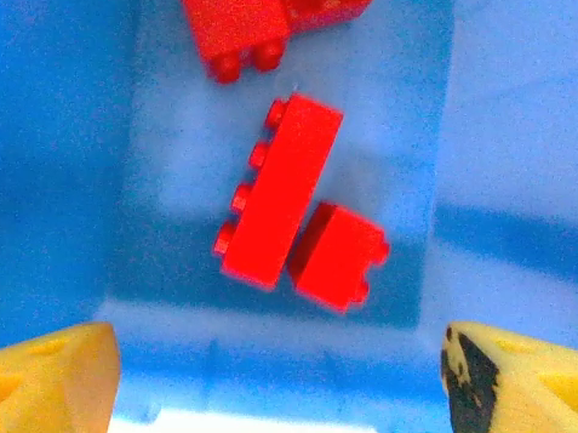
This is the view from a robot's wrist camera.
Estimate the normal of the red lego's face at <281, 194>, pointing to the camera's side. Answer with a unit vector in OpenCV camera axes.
(0.11, 0.09, -0.99)
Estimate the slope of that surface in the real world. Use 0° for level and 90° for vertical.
1°
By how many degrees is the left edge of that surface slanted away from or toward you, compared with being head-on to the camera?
Toward me by 5°
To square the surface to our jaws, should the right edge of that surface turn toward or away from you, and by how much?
Turn it toward me by 5°
